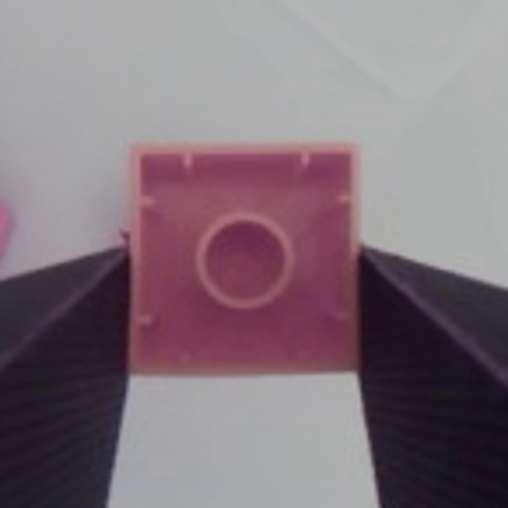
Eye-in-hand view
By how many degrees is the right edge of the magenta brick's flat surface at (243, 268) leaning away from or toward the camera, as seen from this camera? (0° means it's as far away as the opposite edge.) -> 1° toward the camera.
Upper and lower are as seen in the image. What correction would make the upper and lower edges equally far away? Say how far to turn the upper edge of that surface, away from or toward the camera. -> Turn it 4° toward the camera.
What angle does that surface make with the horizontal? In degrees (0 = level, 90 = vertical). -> 13°.
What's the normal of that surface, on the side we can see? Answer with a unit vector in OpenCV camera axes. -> x=-0.01, y=-0.09, z=-1.00
